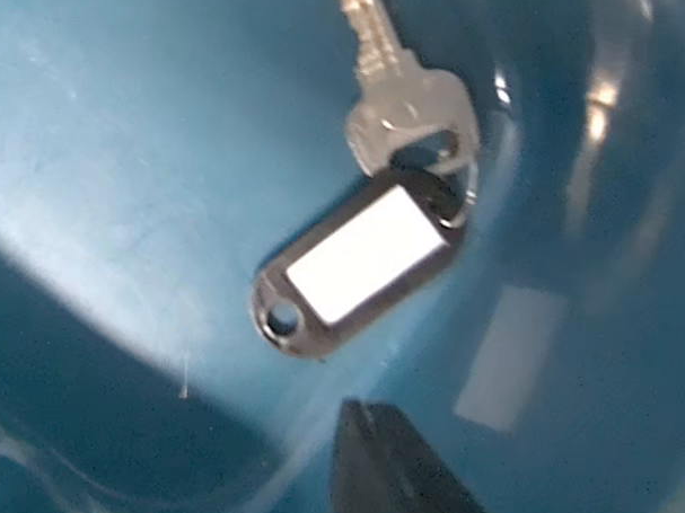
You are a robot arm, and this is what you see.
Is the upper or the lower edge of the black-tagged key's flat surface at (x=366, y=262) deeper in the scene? the lower edge
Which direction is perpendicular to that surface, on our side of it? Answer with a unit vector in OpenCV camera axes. [0.13, 0.33, -0.94]
